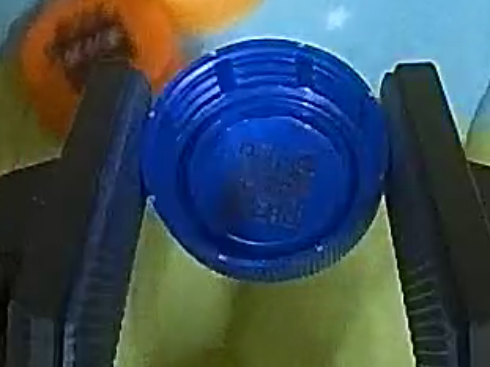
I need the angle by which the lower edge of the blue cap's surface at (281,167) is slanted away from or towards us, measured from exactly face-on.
Away by 8 degrees

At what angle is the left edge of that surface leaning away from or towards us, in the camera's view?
Away by 2 degrees

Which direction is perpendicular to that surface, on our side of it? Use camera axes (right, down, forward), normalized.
(-0.07, 0.15, -0.99)

